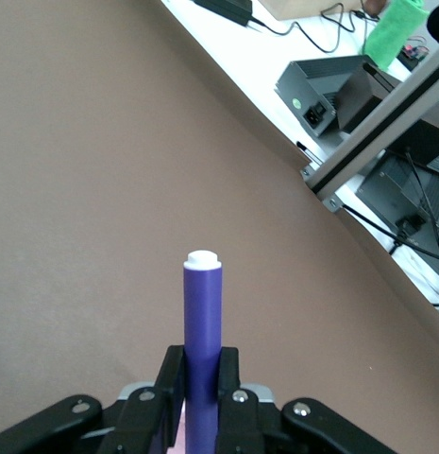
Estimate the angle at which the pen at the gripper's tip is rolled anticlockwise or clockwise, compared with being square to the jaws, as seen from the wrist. clockwise by 1°
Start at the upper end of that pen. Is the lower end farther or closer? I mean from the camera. farther
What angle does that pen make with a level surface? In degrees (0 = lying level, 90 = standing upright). 33°
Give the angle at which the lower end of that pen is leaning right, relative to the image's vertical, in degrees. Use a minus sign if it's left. 0
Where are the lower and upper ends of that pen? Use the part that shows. (202,453) and (201,251)
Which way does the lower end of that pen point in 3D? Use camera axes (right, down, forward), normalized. (0.00, 1.00, 0.08)
